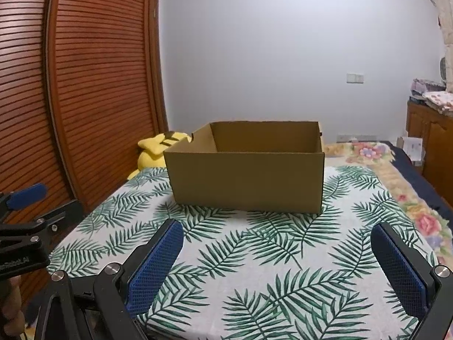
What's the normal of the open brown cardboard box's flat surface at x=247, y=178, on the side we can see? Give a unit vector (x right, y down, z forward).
x=-0.32, y=0.46, z=-0.83
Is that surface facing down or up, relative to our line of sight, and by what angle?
30° down
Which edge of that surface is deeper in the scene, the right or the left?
left
